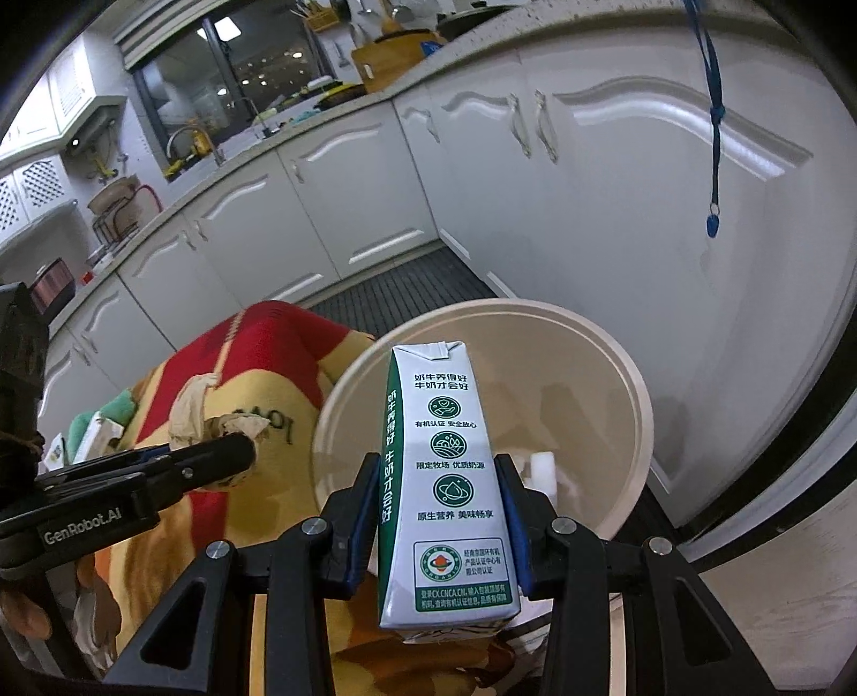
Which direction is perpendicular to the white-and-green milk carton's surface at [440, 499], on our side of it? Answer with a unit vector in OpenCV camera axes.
[0.06, -0.83, -0.56]
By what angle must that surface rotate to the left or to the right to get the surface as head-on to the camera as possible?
turn it 5 degrees left
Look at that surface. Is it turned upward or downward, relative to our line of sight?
up
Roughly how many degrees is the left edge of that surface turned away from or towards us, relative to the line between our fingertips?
3 degrees towards
